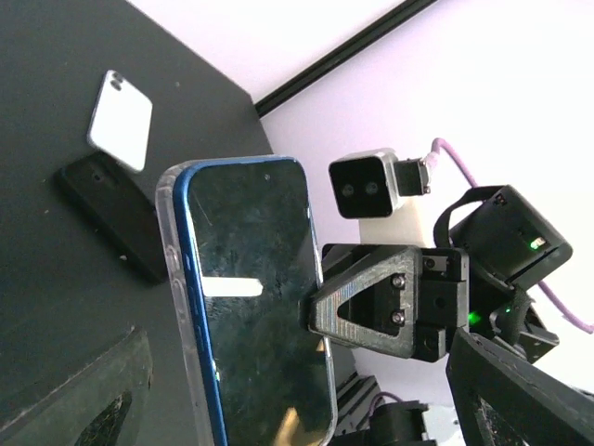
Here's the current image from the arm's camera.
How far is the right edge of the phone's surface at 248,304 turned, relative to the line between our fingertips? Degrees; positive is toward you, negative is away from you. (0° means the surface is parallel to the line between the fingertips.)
-50
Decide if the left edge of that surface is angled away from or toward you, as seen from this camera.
Toward
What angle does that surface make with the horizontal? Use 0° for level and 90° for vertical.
31°
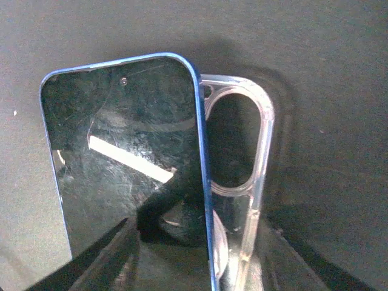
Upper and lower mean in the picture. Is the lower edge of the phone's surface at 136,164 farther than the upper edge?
Yes
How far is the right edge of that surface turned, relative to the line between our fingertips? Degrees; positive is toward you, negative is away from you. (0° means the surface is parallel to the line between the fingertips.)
16
